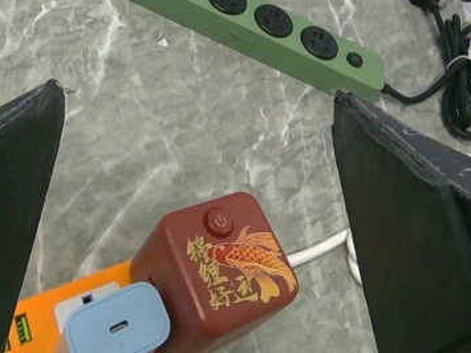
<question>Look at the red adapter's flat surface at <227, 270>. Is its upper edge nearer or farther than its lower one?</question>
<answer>Farther</answer>
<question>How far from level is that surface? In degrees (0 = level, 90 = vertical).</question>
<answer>2 degrees</answer>
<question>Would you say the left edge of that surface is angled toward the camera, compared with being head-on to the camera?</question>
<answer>Yes</answer>
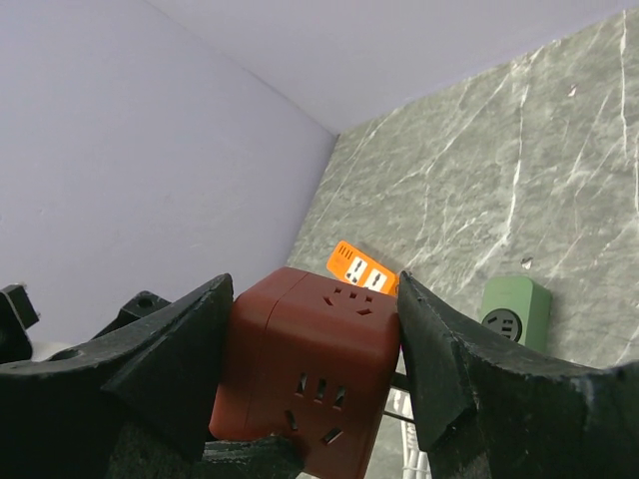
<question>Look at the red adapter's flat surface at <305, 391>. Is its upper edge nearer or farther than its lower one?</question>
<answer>Nearer</answer>
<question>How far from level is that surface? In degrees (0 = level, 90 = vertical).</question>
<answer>55 degrees</answer>
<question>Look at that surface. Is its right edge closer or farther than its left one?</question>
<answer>Closer</answer>
